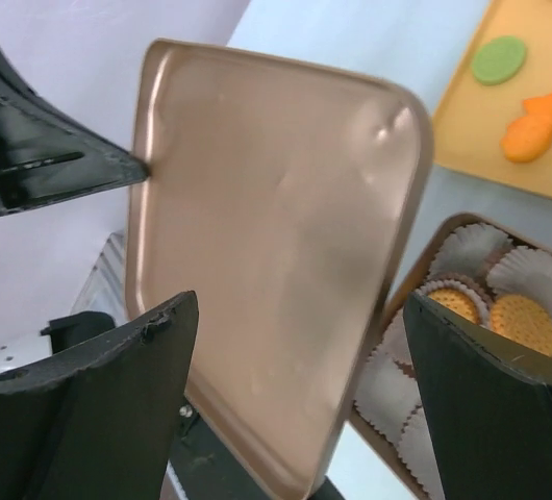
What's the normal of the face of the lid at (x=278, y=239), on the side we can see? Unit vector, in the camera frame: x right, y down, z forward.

x=-0.75, y=0.07, z=-0.66

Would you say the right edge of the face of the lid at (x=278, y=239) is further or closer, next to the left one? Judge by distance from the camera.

closer

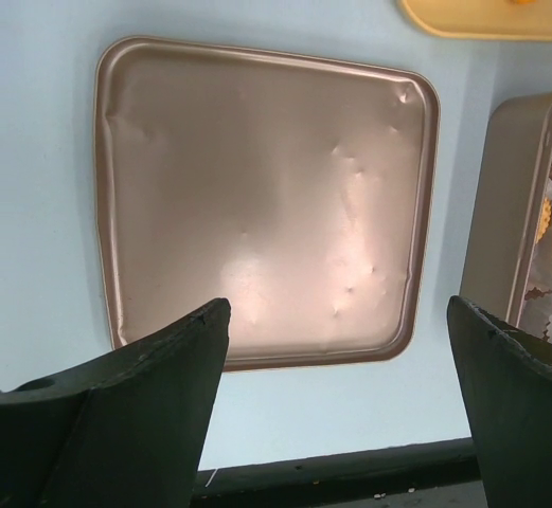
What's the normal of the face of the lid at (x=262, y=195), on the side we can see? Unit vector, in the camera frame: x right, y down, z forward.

x=0.13, y=0.24, z=-0.96

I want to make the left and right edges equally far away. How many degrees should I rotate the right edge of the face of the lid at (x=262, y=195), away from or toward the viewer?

turn it 6° toward the viewer

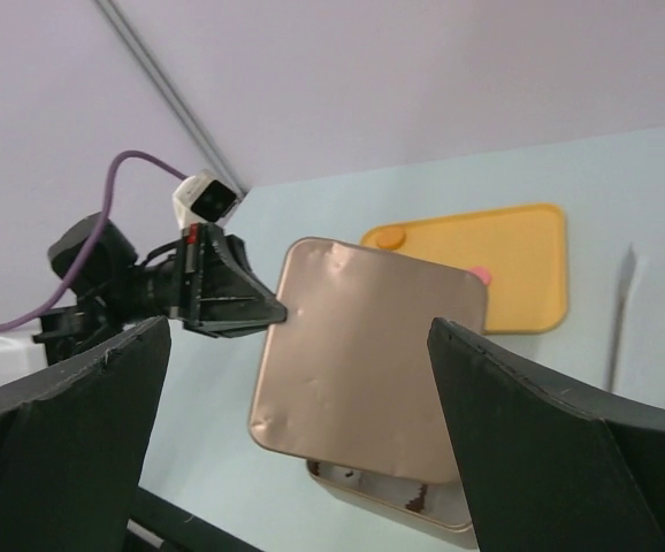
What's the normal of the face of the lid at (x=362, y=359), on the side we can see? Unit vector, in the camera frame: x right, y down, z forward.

x=0.11, y=-0.18, z=-0.98

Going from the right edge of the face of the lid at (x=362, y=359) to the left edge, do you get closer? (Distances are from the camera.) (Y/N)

Y

